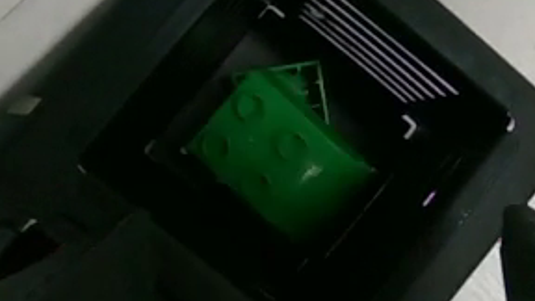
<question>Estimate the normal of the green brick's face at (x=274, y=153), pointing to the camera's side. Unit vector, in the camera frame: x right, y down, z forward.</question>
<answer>(-0.24, 0.15, -0.96)</answer>
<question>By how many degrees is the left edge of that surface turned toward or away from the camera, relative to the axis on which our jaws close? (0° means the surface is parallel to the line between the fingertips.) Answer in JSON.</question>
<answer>{"direction": "away", "degrees": 7}</answer>
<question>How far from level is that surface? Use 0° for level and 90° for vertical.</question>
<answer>17 degrees</answer>
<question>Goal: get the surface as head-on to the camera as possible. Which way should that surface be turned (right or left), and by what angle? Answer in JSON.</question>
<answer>{"turn": "right", "degrees": 13}</answer>
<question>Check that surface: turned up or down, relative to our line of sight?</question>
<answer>down</answer>
